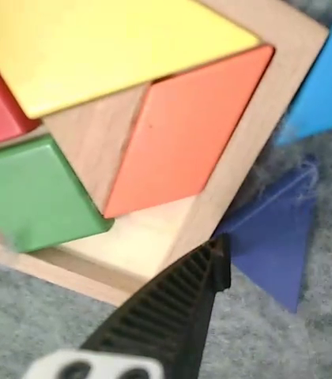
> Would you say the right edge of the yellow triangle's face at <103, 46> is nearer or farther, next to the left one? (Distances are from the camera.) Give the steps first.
Normal (right, down, forward): x=-0.25, y=0.46, z=-0.85
Result: Nearer.
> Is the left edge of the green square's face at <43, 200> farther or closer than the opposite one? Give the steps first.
Normal (right, down, forward): x=-0.28, y=0.45, z=-0.85
Result: Farther.
